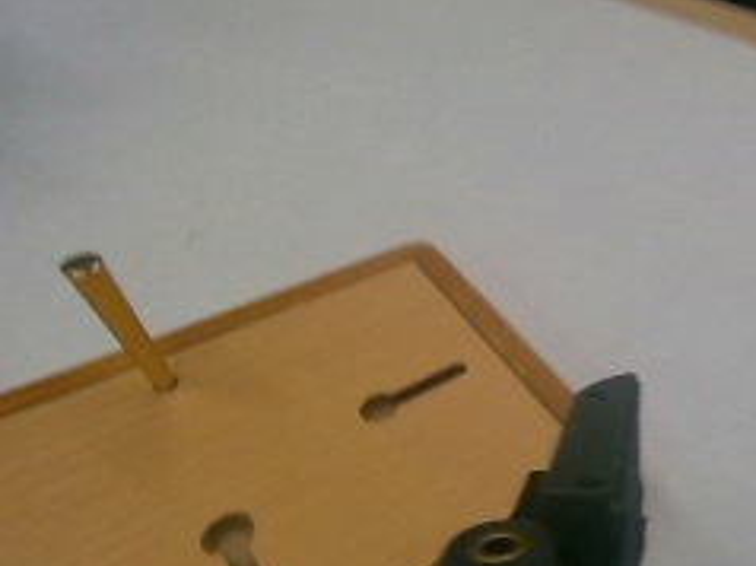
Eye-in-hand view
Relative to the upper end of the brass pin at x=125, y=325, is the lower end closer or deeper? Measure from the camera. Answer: Deeper.
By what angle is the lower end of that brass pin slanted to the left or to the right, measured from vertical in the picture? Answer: Right by 35°.
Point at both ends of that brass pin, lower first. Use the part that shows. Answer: x=169, y=389 and x=76, y=256
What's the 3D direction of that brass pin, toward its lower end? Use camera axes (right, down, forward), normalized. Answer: (0.11, 0.67, 0.74)
